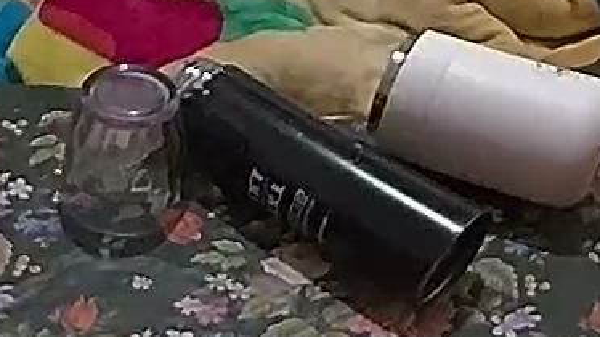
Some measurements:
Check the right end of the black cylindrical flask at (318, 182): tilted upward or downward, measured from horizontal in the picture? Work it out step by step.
Ends: right (465, 271); left (174, 84)
Result: Downward

